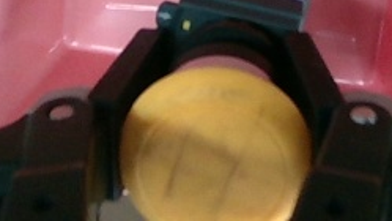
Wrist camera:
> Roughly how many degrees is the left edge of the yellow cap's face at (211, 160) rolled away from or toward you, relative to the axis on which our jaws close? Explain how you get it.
Normal (right, down, forward): x=-0.10, y=0.46, z=-0.88
Line between the fingertips: x=0.99, y=0.01, z=-0.11
Result: 0 degrees.
